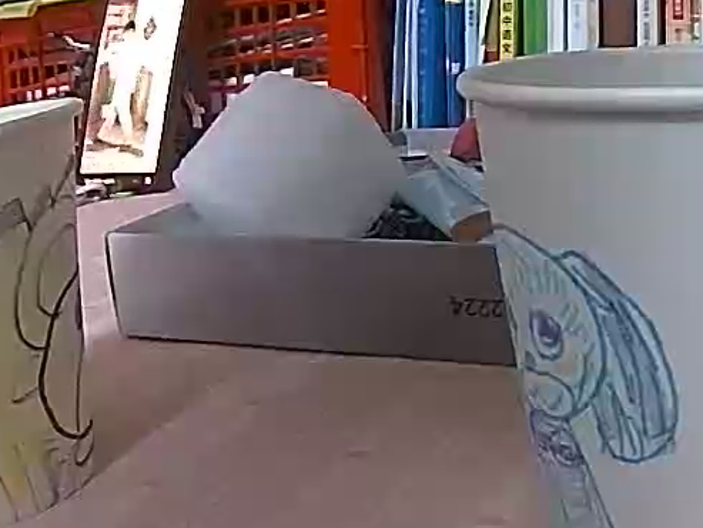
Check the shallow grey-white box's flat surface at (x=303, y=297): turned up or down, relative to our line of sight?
down
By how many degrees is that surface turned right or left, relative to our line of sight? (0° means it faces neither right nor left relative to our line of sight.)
left by 35 deg
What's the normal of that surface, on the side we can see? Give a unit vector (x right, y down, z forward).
[-0.51, 0.26, -0.82]
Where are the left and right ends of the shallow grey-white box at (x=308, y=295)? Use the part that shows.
(x=102, y=273) and (x=516, y=319)
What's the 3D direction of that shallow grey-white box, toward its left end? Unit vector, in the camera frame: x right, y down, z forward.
[-0.84, -0.09, 0.54]
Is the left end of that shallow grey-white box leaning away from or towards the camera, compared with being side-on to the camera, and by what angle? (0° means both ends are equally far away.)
away by 36 deg
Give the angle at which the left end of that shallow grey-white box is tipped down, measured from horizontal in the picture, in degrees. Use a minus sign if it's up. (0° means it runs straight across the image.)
-6
